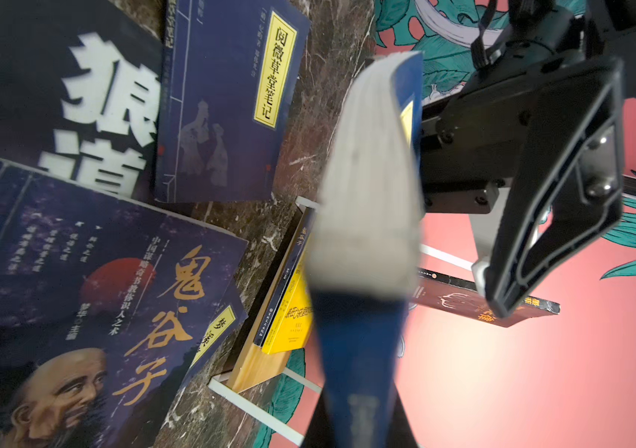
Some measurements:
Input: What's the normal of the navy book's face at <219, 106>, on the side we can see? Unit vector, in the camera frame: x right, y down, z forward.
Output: [0.89, 0.25, -0.37]
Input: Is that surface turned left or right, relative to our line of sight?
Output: right
